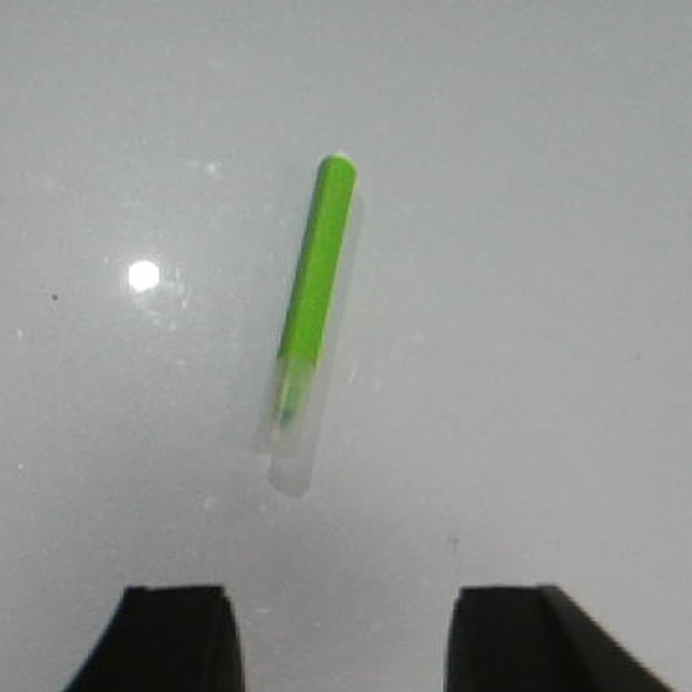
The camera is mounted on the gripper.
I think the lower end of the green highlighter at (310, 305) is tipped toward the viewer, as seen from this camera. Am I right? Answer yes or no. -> Yes
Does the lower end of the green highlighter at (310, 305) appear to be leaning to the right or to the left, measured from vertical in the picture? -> To the left
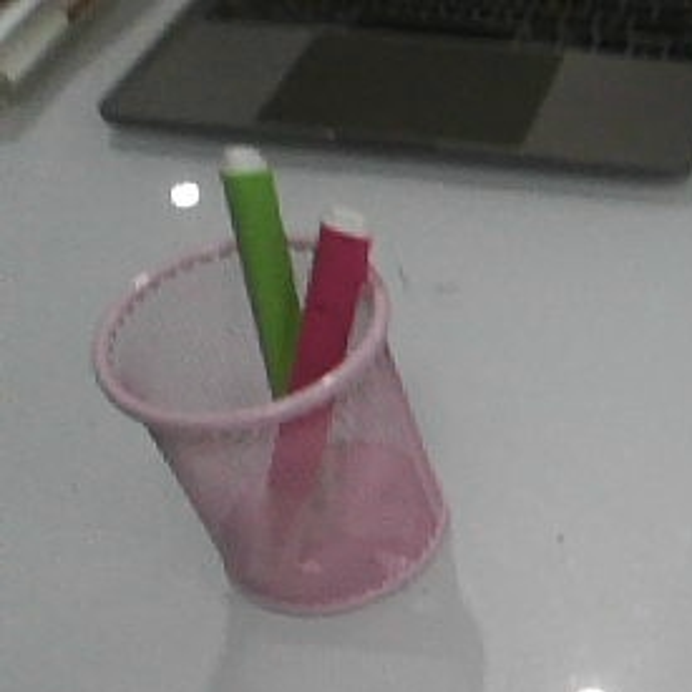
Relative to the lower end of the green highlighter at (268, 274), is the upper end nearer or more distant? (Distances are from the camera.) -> Nearer
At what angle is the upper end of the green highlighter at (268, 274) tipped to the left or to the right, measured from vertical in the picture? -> To the left by 10°
